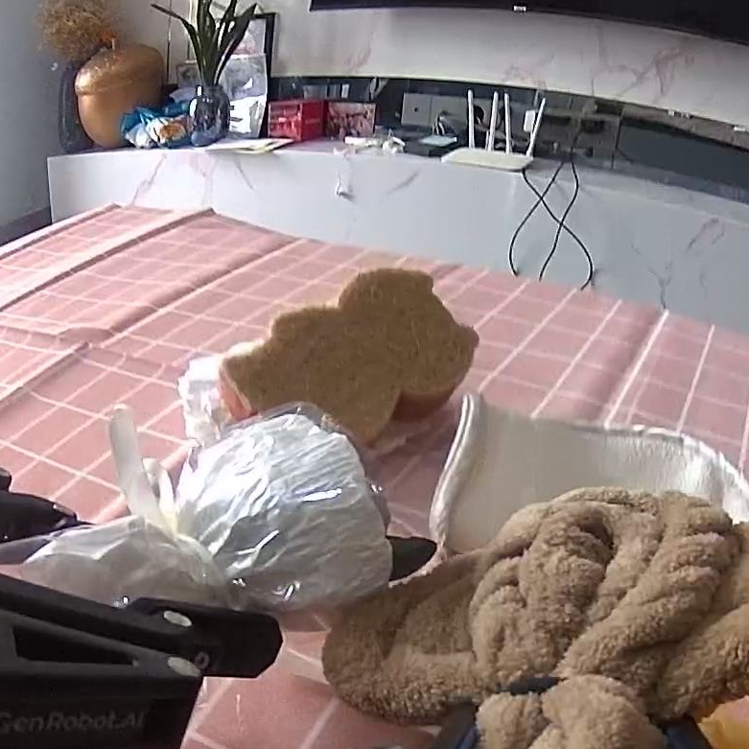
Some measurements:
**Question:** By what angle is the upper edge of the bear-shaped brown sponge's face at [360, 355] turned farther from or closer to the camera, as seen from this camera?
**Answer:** farther from the camera by 31°

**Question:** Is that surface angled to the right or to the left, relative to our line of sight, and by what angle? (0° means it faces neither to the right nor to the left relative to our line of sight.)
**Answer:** to the right by 12°

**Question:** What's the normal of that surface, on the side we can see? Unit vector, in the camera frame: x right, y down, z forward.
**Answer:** [0.20, -0.48, -0.85]

